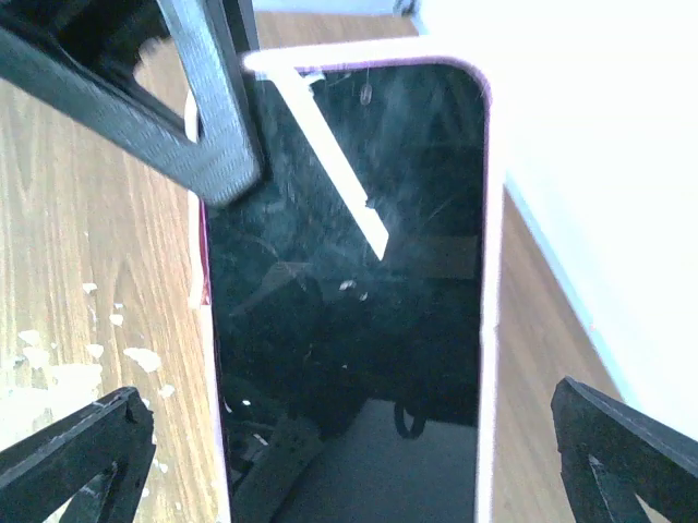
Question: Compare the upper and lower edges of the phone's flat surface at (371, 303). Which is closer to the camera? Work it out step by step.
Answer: Normal (right, down, forward): [-0.18, 0.17, -0.97]
Result: The upper edge.

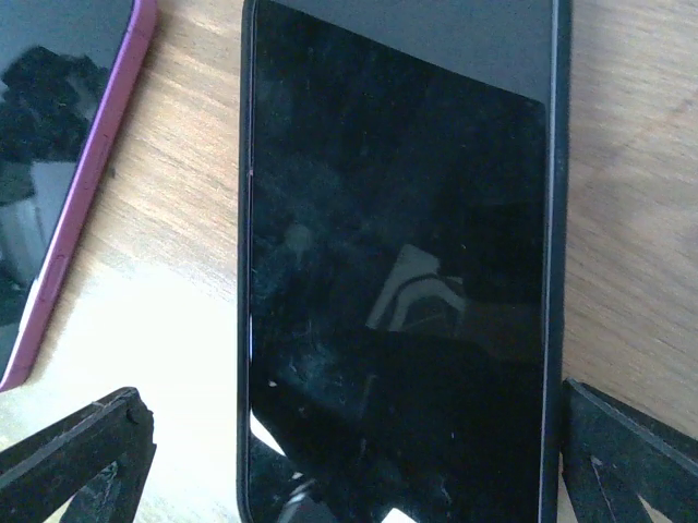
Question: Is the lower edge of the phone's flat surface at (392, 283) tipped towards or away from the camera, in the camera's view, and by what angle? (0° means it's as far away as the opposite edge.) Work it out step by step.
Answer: Normal (right, down, forward): [-0.31, 0.03, -0.95]
Result: 5 degrees away from the camera.

